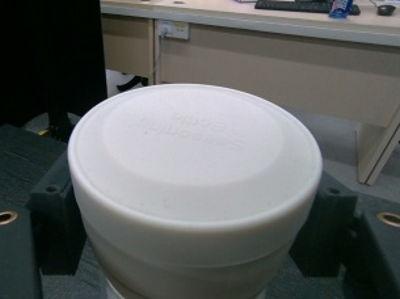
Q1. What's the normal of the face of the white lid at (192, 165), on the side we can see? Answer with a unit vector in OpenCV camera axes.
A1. x=0.10, y=-0.77, z=-0.63

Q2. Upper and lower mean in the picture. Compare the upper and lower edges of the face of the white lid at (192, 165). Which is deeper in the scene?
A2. upper

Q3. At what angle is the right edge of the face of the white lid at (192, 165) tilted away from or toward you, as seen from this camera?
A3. away by 8°

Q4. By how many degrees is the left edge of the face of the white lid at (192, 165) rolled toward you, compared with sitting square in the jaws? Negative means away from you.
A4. -1

